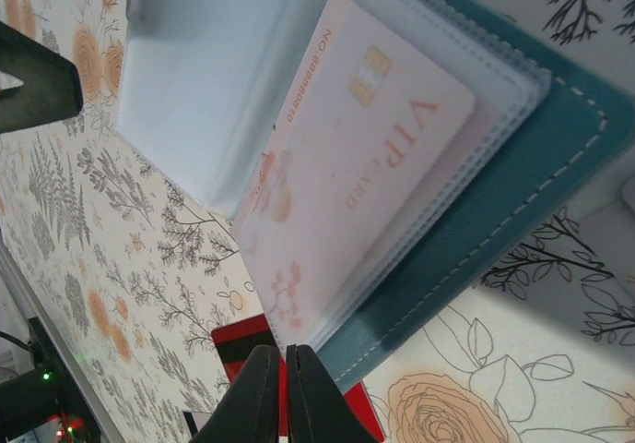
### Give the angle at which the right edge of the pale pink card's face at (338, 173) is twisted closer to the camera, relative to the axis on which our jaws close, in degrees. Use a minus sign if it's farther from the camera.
55

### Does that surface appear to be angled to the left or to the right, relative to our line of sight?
left

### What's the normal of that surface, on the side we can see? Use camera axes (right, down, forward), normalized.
x=-0.78, y=0.04, z=-0.62

